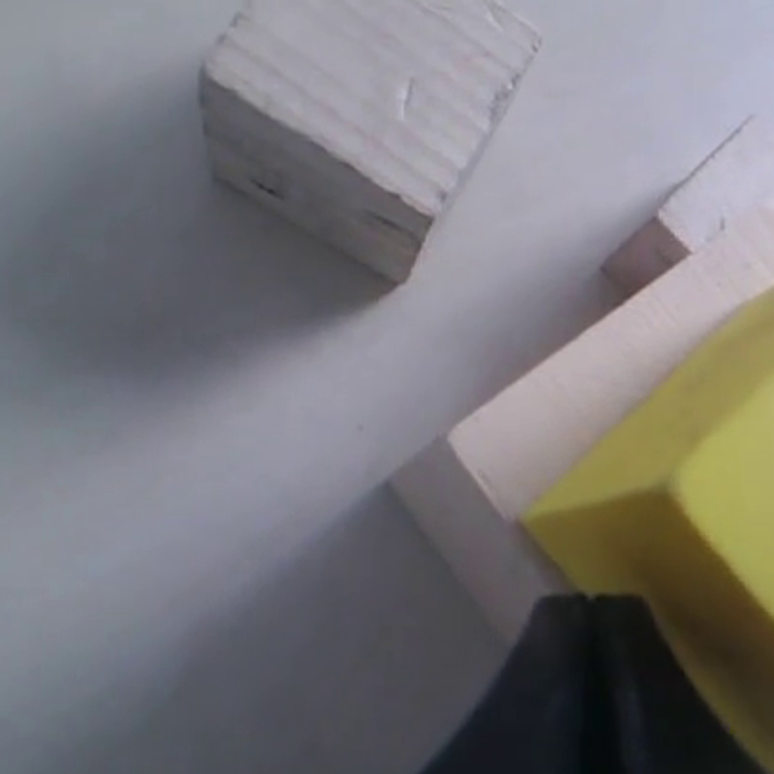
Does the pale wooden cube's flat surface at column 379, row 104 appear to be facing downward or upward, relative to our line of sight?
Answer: up
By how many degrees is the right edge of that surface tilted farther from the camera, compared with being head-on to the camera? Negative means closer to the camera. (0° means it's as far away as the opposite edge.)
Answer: 7
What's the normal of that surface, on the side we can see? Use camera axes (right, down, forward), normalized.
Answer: (0.11, -0.17, -0.98)
